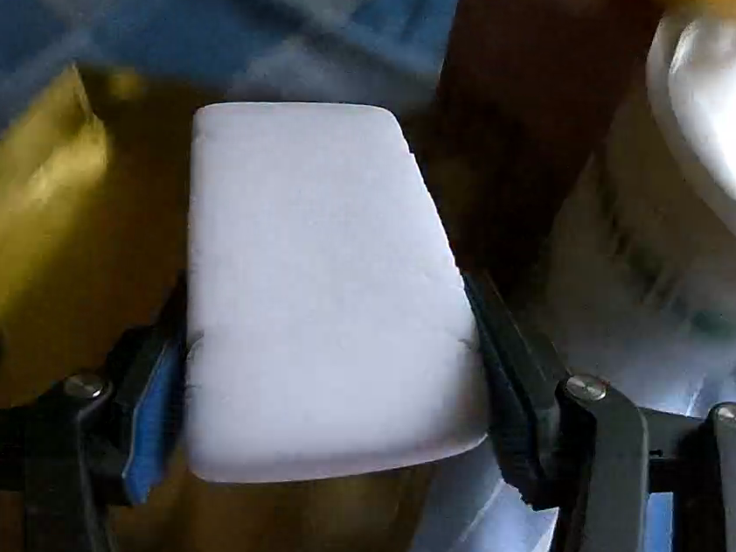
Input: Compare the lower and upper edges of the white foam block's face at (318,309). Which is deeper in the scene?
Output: upper
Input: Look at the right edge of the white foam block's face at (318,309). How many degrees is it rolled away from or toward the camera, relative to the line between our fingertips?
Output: away by 8 degrees
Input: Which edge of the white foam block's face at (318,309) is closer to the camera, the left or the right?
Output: left
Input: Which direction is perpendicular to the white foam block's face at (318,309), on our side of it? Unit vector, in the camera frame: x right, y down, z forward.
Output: [0.19, -0.58, -0.80]
